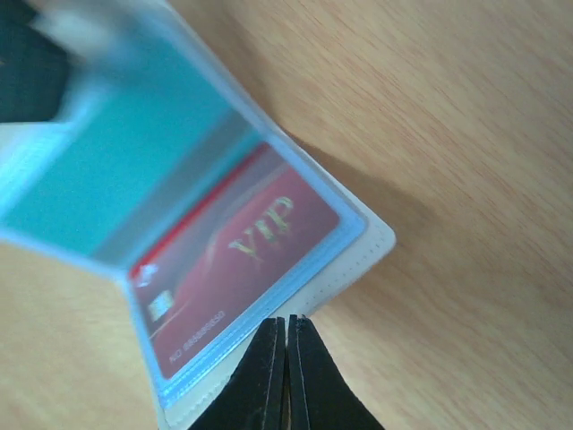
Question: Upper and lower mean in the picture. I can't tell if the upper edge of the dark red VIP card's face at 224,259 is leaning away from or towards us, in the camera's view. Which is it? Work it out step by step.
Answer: Normal (right, down, forward): [-0.45, -0.37, -0.82]
Result: Away.

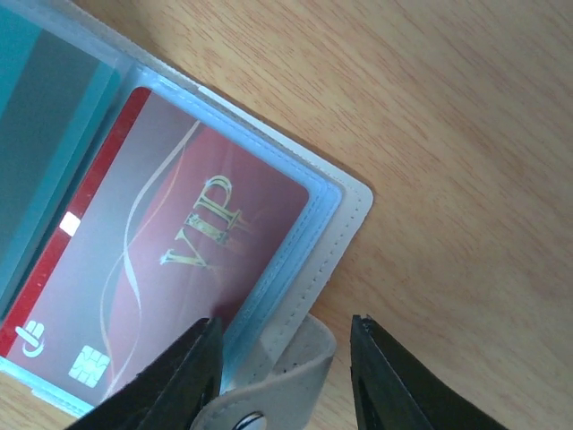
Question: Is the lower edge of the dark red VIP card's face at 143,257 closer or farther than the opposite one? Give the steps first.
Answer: Normal (right, down, forward): [0.01, 0.11, -0.99]
Result: Farther.

